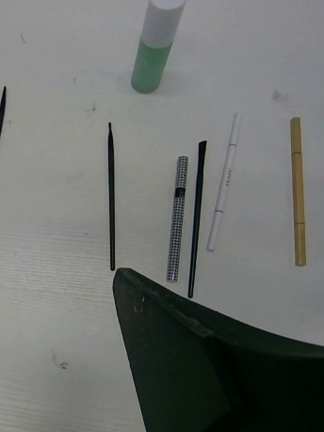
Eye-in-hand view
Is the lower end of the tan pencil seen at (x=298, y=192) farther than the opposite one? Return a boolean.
False
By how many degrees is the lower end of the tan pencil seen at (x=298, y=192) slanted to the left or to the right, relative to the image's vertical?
Right by 2 degrees.
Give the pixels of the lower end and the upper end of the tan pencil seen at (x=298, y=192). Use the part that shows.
(x=300, y=265) and (x=295, y=117)
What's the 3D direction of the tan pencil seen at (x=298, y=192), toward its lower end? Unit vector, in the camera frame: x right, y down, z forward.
x=-0.05, y=0.94, z=-0.33
